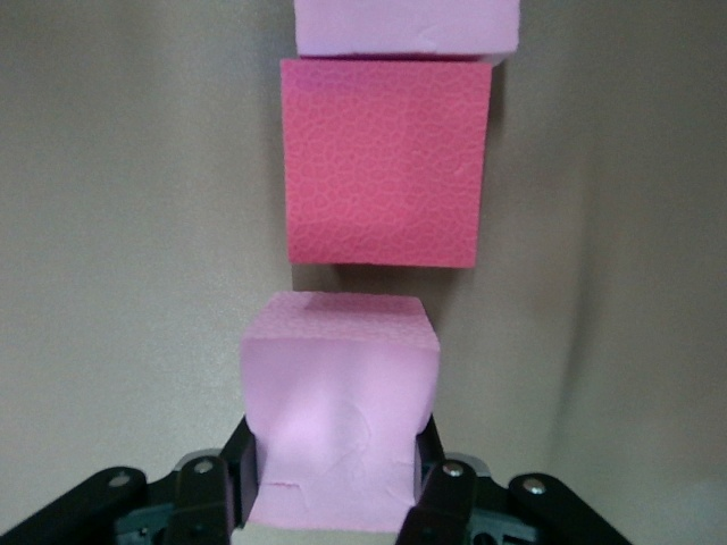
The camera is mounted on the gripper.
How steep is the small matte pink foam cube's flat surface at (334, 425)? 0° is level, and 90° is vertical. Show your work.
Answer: Normal (right, down, forward): [0.00, 0.20, -0.98]
Up: [0.04, 0.28, -0.96]
Result: 5 deg
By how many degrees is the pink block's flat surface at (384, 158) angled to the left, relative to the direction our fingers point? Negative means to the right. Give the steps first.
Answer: Normal (right, down, forward): [0.02, 0.26, -0.96]
Fingers: [0.01, -0.08, 1.00]
Result: -1
